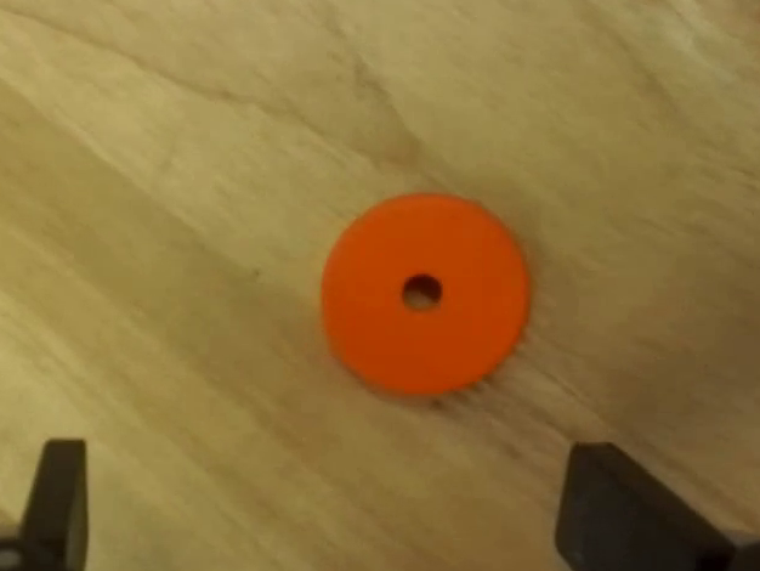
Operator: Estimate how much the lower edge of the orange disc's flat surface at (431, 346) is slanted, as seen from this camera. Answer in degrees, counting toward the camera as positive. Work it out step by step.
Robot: Normal (right, down, forward): (-0.04, 0.08, -1.00)
Result: -9
